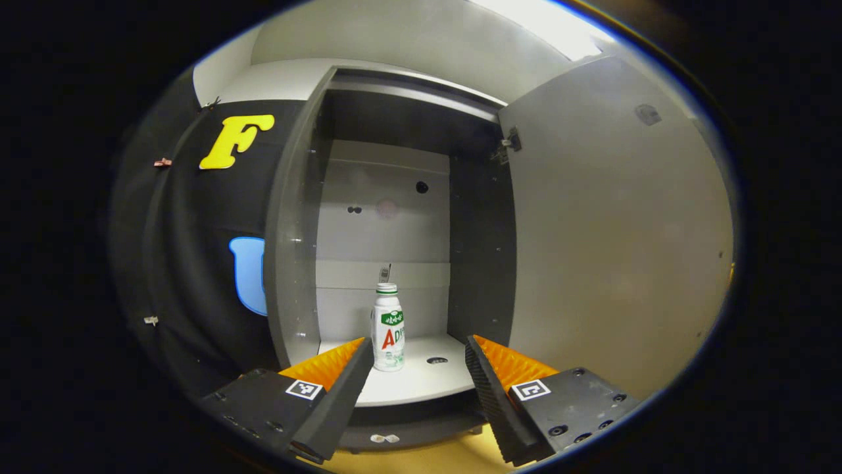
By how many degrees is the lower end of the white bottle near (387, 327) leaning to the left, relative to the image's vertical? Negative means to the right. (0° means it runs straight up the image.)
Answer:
-3
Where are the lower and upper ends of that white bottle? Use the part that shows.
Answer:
(390, 371) and (386, 283)
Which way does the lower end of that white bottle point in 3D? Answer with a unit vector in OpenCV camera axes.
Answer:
x=0.02, y=0.98, z=-0.19
